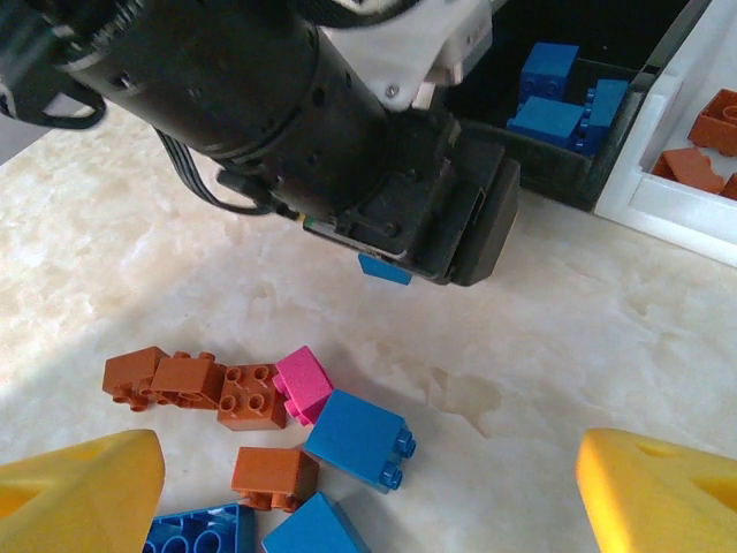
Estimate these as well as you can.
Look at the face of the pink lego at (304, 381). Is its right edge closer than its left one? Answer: Yes.
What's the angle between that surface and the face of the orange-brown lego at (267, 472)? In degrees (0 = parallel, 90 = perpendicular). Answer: 0°.
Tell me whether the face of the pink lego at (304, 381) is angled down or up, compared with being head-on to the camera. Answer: Up.
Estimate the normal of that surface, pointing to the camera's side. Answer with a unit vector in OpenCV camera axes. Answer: x=-0.19, y=-0.56, z=-0.81
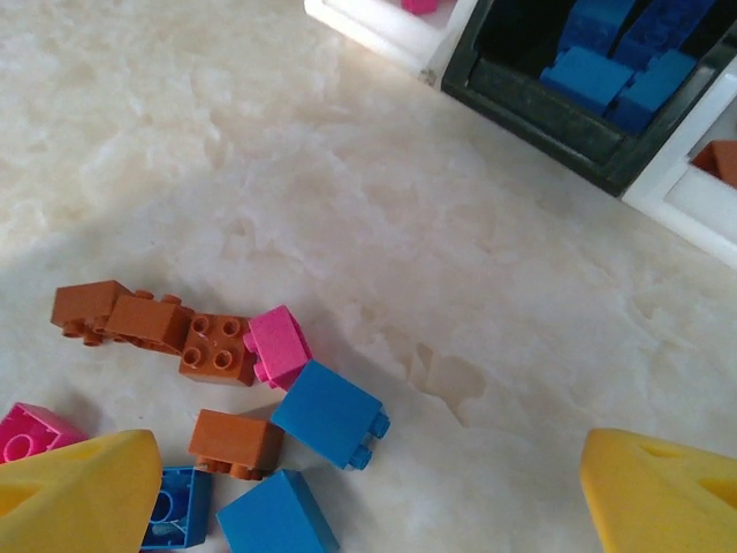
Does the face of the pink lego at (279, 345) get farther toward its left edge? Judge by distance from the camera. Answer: Yes.
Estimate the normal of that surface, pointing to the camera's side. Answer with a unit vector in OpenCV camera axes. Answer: x=-0.07, y=-0.42, z=-0.90
